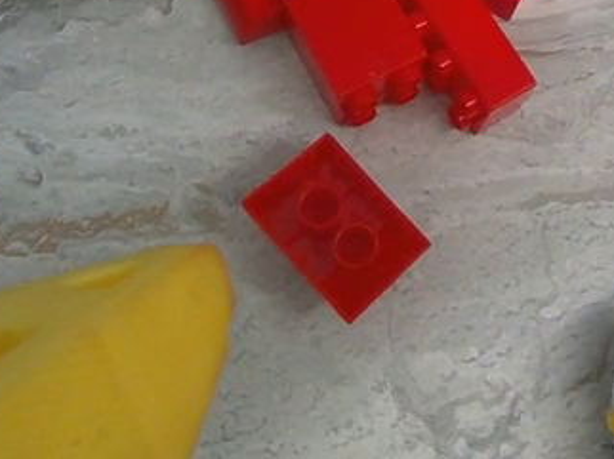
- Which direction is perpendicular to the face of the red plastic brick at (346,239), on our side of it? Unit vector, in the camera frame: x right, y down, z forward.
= (-0.12, -0.15, -0.98)
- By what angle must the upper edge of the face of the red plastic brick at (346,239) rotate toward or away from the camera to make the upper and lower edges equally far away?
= Turn it 8° toward the camera
